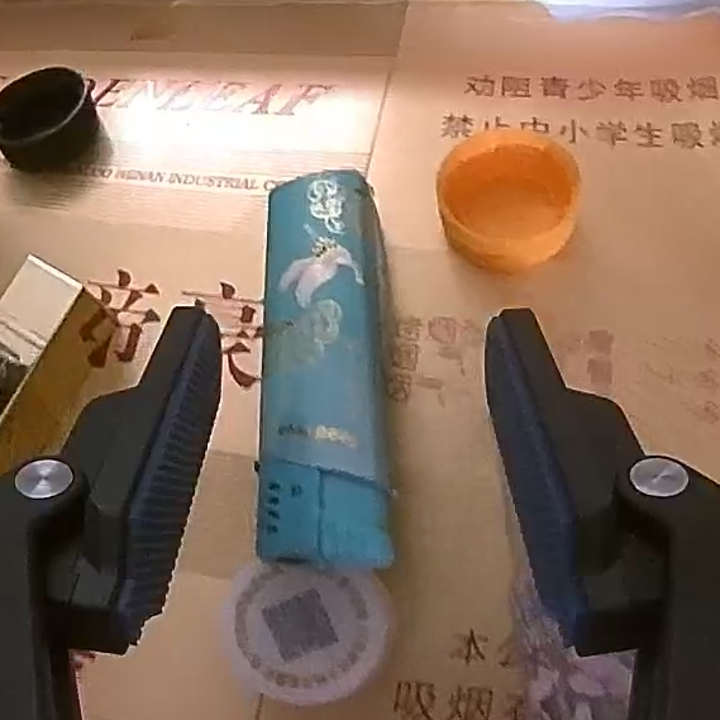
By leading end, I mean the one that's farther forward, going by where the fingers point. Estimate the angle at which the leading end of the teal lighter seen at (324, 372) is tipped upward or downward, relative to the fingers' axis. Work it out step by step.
Ends: upper (323, 171); lower (327, 571)
Axis, lower to upper (right, down, forward): (-0.03, -0.88, 0.47)
Fingers: (0.00, -0.53, 0.85)
Result: 30° upward
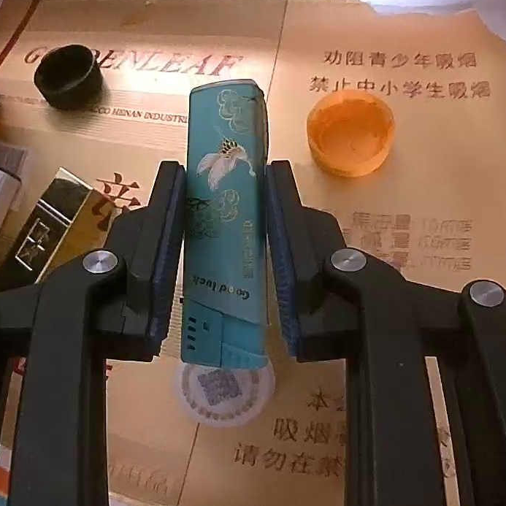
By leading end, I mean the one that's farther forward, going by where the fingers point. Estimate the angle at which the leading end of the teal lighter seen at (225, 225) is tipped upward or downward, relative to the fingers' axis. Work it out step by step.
Ends: upper (228, 79); lower (222, 369)
Axis, lower to upper (right, down, forward): (0.00, -0.98, 0.19)
Fingers: (-0.05, -0.64, 0.77)
Result: 39° upward
